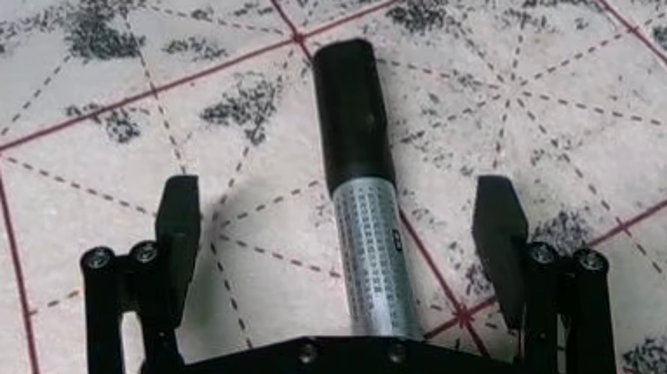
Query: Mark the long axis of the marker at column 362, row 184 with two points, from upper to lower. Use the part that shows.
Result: column 342, row 41 and column 384, row 343
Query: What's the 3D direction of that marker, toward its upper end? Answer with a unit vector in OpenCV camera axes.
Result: x=-0.10, y=-0.92, z=0.37
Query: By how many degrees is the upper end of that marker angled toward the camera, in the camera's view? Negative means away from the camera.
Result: -22
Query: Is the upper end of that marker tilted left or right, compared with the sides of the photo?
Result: left
